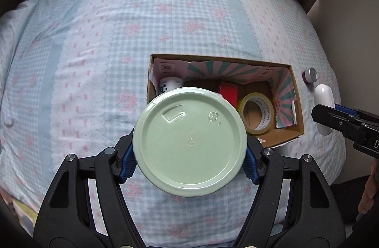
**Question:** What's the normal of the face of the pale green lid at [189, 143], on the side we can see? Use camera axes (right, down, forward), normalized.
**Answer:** x=0.09, y=-0.23, z=-0.97

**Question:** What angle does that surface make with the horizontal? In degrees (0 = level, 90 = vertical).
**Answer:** 12°.

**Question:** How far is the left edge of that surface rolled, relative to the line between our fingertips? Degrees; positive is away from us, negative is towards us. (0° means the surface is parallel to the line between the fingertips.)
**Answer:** -4

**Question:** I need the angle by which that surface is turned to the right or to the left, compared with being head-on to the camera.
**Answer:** 5° right.

